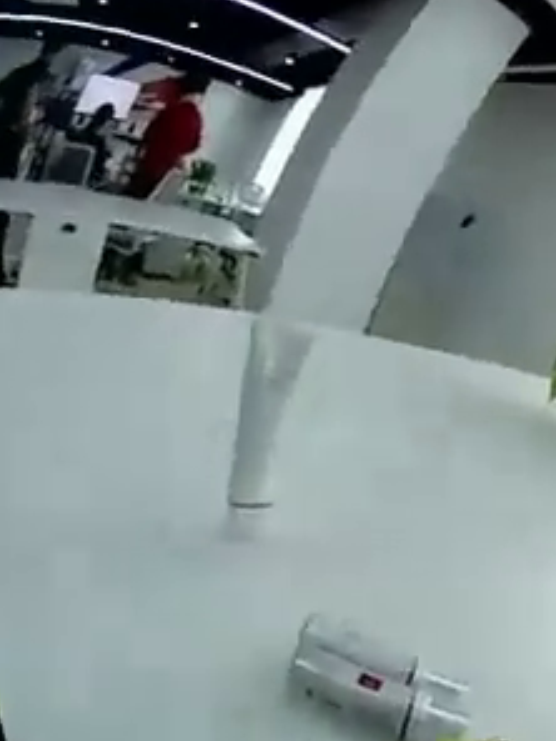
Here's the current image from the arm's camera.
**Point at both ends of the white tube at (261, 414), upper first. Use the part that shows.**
(285, 320) and (244, 510)

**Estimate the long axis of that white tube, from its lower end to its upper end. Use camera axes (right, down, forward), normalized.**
(0.23, -0.94, -0.25)

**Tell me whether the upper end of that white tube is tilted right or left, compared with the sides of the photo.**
Right.

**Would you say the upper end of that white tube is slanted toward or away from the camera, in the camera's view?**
Toward the camera.

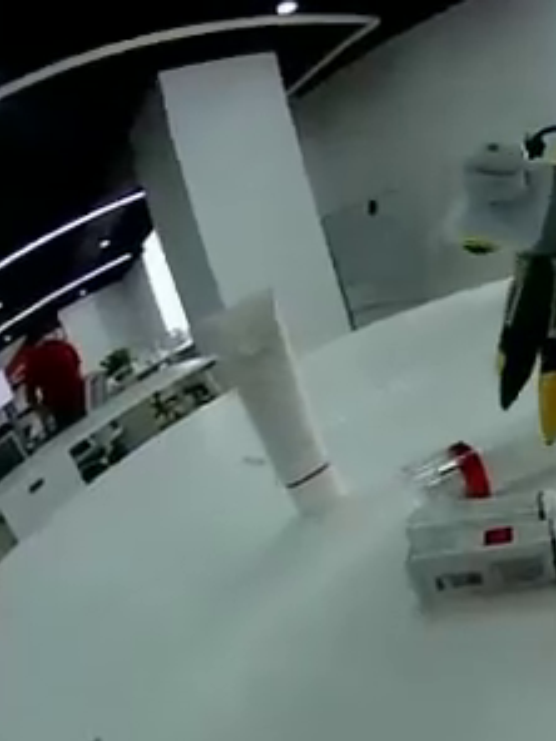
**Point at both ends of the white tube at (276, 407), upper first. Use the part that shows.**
(235, 303) and (322, 510)

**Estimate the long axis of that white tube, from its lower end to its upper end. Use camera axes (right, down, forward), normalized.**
(-0.39, -0.91, -0.13)

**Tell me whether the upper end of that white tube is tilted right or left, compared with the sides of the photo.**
Left.

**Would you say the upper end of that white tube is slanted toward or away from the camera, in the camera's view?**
Toward the camera.

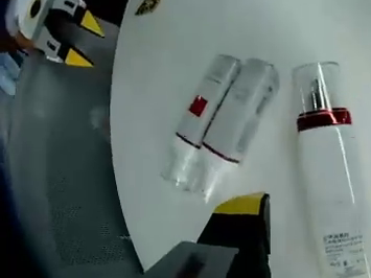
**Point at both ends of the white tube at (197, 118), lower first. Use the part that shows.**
(172, 185) and (230, 54)

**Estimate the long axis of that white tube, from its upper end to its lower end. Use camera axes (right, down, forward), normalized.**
(-0.41, 0.90, 0.12)

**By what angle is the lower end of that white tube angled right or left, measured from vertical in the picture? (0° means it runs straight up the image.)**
24° left.

